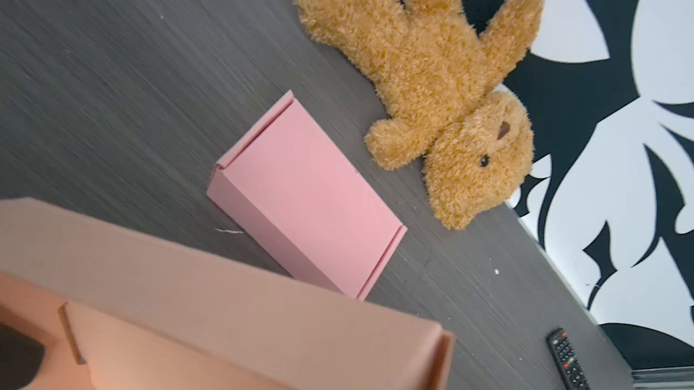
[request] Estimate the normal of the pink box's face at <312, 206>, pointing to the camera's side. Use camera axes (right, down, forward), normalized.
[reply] (0.50, -0.40, -0.76)
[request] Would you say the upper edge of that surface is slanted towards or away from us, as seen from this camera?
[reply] away
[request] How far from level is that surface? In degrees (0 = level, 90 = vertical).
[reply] 1°
